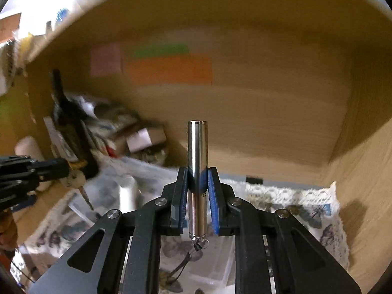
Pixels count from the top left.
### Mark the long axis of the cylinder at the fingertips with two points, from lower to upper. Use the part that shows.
(198, 242) and (197, 120)

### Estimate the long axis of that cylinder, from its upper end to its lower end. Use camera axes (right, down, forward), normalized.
x=0.01, y=1.00, z=-0.03

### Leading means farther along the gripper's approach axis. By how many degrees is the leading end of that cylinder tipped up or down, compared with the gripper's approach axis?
Up by 69 degrees.

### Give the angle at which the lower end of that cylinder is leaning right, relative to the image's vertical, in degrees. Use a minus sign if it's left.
1

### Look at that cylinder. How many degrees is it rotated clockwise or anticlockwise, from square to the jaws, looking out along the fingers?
Anticlockwise by 1 degree.

